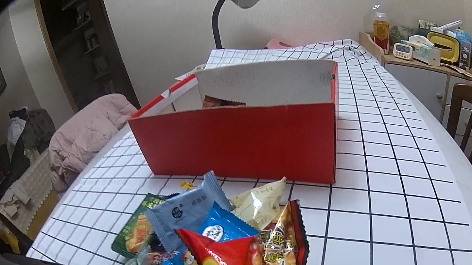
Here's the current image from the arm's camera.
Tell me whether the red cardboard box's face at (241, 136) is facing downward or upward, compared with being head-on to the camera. downward
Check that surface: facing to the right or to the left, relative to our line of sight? to the left
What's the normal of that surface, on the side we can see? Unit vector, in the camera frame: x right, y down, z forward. (-0.33, 0.56, -0.76)
